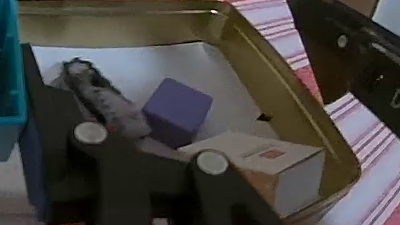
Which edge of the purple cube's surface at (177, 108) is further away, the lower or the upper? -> upper
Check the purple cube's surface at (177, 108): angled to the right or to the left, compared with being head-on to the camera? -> right
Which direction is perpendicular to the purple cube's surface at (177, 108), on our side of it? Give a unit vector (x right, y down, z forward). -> (0.34, -0.68, -0.65)
